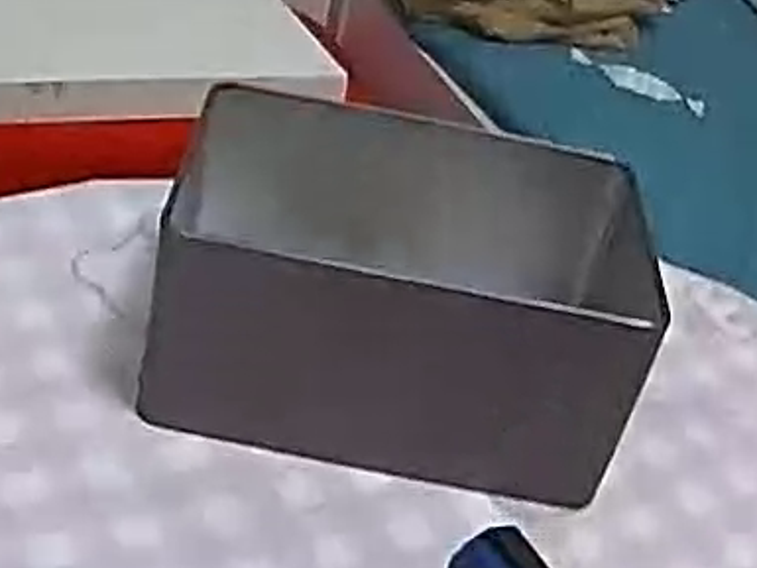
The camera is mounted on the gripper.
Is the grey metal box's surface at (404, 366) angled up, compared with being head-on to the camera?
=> No.
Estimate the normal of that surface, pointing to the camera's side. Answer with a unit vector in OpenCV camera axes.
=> (-0.05, 0.56, -0.83)
